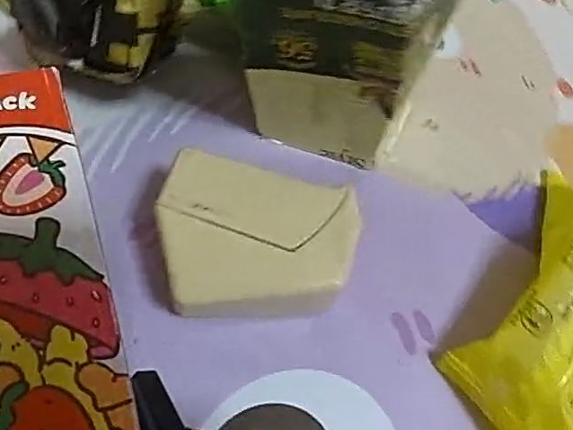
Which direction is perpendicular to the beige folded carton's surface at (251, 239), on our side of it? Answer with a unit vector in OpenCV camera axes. [0.08, -0.35, -0.93]
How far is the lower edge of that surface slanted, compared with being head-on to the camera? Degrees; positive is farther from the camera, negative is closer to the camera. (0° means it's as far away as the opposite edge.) -18
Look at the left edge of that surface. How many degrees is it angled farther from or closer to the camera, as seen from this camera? 1 deg closer
